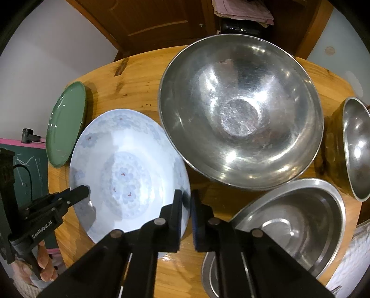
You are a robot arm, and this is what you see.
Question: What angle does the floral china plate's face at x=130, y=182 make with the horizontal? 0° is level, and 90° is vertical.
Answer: 2°

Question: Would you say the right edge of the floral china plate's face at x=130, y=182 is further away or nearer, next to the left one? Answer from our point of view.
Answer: Nearer

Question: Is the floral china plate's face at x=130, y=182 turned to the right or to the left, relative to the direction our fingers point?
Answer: To the left

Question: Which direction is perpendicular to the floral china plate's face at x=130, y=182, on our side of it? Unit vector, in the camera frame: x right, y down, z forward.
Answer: (-0.23, -0.10, -0.97)

